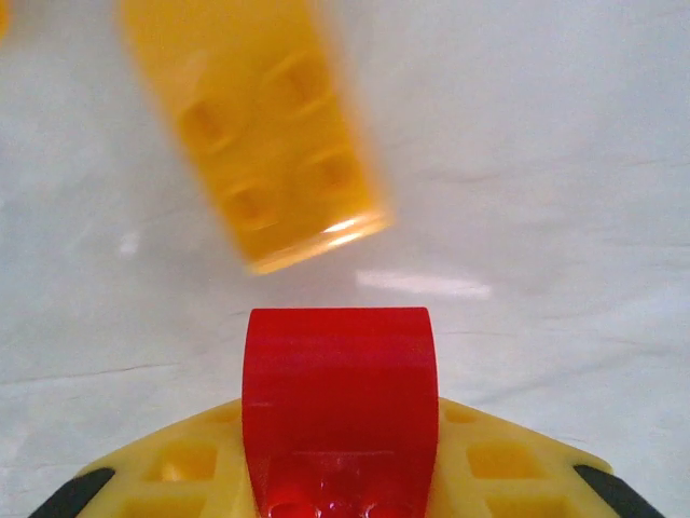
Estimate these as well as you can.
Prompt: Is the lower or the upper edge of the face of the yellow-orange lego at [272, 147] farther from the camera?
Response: Lower

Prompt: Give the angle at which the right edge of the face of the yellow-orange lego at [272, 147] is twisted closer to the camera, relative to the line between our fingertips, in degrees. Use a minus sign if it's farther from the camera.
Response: -9

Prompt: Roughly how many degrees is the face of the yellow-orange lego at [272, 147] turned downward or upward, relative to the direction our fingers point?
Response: Down by 2 deg

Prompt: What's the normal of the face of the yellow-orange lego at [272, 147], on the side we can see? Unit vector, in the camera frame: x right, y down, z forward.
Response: [0.17, 0.45, -0.87]

